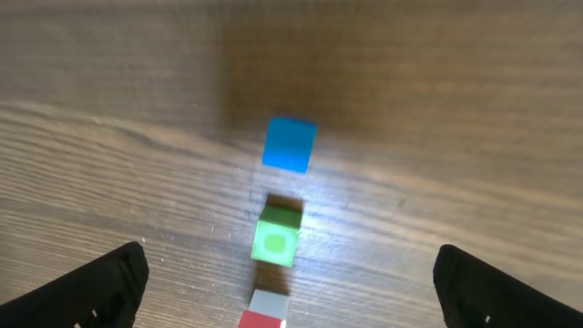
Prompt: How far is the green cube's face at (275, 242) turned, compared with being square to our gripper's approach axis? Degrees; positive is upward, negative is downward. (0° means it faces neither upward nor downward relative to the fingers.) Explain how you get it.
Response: Normal (right, down, forward): x=-0.06, y=0.18, z=-0.98
Fingers: x=0.01, y=-0.47, z=0.88
Result: 18

